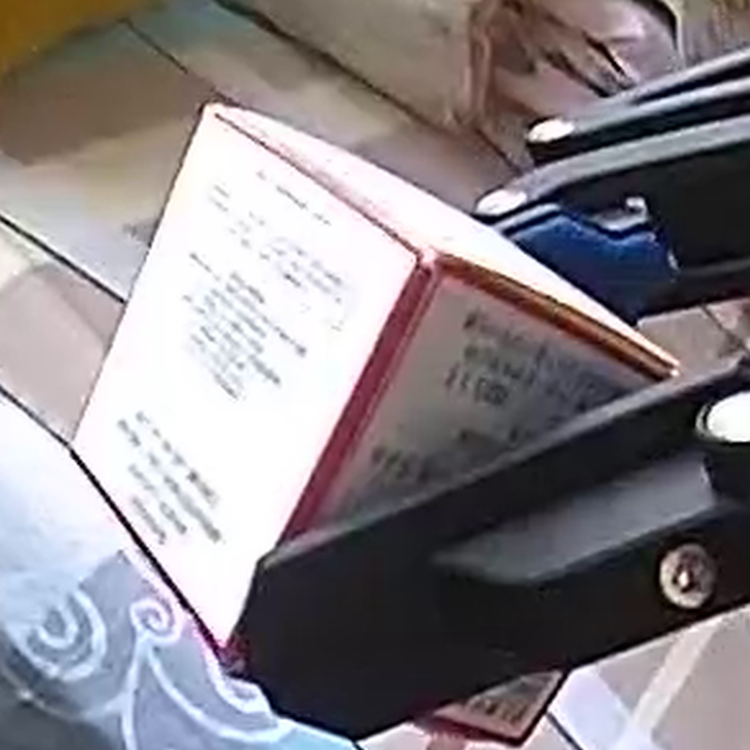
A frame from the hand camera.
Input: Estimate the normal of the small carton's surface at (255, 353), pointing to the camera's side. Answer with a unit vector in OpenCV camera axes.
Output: x=-0.75, y=-0.27, z=-0.60
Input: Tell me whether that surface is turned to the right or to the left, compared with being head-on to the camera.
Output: left
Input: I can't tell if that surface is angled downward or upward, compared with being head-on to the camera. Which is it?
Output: up
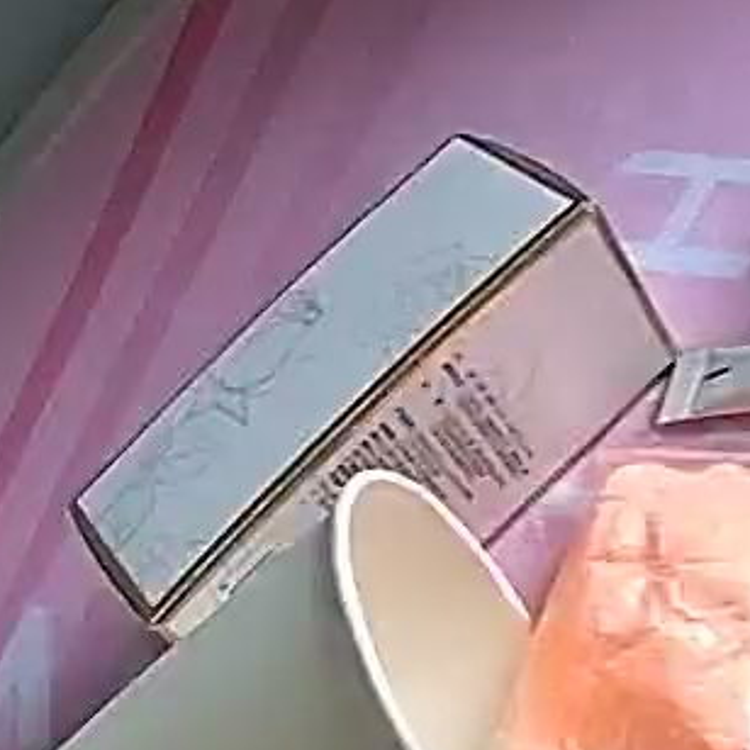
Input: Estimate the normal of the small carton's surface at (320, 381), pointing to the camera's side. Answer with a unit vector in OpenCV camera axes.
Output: x=-0.48, y=-0.60, z=-0.64
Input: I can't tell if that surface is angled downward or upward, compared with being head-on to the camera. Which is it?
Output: up
